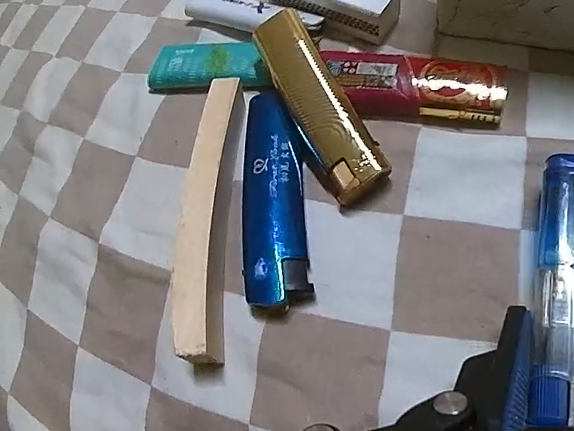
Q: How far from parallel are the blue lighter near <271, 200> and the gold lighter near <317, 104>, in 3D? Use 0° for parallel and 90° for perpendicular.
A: 28 deg
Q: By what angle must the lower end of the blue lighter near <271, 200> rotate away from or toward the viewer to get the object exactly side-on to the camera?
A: Turn it 31 deg away from the viewer
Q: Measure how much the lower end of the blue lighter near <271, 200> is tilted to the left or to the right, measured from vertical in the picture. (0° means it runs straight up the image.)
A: 2 deg to the right
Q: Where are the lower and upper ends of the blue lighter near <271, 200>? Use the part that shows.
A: <281, 308> and <273, 91>
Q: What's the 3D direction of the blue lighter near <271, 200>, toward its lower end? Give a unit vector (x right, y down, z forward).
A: [0.07, 0.89, -0.46]
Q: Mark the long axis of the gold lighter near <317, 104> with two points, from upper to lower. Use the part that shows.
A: <270, 17> and <370, 190>
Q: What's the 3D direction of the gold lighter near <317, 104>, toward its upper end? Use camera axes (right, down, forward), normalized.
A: [-0.51, -0.80, 0.31]
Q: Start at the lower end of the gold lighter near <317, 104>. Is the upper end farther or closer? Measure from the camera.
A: Farther
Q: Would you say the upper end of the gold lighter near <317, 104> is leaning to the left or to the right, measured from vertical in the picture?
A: To the left
